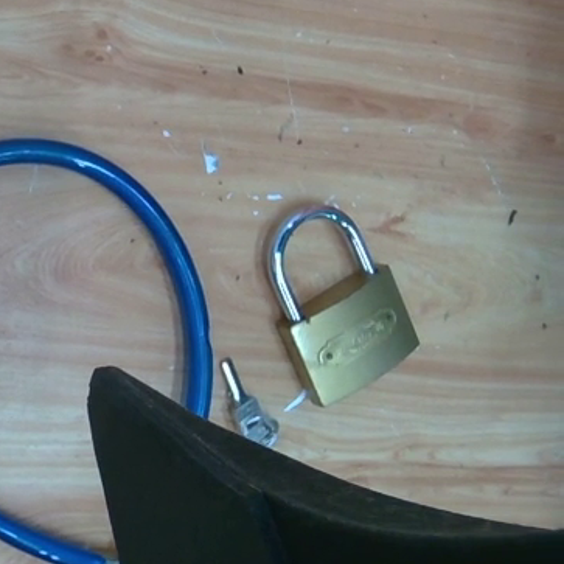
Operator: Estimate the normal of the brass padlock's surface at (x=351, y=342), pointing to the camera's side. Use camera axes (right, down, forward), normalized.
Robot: [0.61, 0.11, -0.78]
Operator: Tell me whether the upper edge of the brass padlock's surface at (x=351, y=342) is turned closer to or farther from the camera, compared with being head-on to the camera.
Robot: Closer.
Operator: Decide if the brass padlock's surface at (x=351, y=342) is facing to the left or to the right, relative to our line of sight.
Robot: Right.
